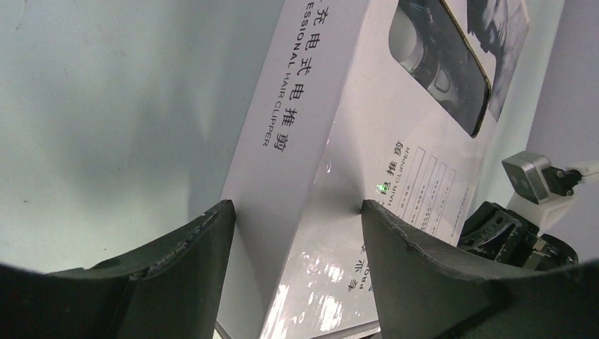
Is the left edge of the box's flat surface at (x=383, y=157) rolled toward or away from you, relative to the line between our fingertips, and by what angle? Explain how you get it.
Normal (right, down, forward): [0.65, 0.19, -0.74]
Line between the fingertips: [1.00, -0.01, -0.01]
Result: 41 degrees toward me.
